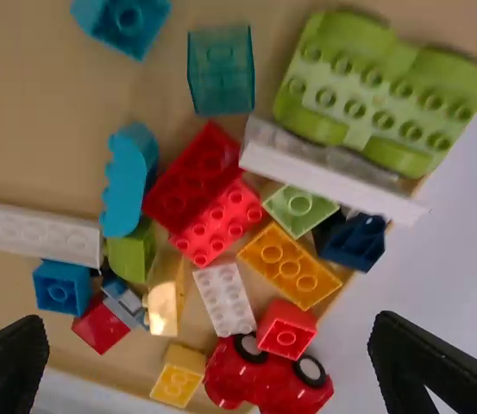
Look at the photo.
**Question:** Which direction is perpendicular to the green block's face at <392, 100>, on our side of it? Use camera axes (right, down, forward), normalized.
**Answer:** x=0.00, y=0.53, z=-0.85

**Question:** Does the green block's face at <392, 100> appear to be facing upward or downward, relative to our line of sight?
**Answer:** Downward.

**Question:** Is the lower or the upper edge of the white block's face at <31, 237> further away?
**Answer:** The lower edge.

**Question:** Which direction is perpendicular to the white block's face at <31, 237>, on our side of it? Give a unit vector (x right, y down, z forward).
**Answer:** x=-0.04, y=0.39, z=-0.92

